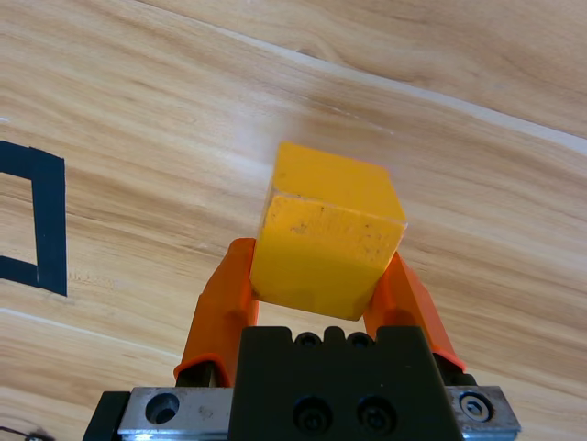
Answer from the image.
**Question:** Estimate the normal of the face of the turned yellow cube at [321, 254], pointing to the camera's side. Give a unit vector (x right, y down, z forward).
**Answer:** x=-0.03, y=0.52, z=-0.85

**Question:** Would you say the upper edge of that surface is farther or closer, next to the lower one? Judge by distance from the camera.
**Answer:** closer

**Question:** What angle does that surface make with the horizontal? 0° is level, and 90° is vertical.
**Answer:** 6 deg

